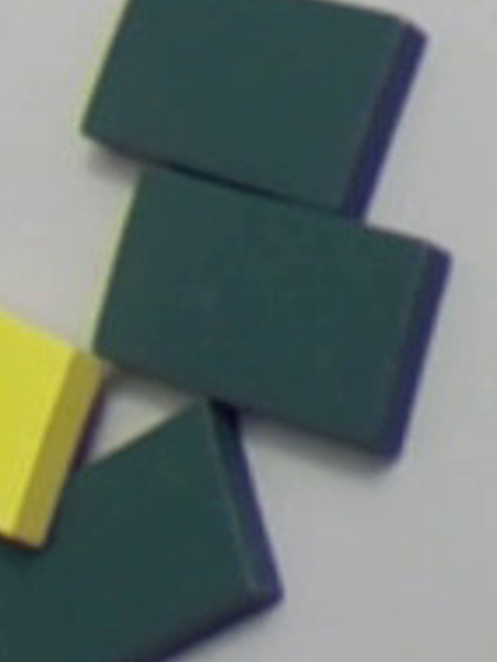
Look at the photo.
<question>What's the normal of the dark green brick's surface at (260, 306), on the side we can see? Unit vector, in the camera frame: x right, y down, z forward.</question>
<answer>[-0.57, -0.17, -0.80]</answer>
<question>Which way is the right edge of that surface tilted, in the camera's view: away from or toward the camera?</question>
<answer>Toward the camera.</answer>
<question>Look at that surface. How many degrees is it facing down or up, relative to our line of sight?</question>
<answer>13 deg up.</answer>
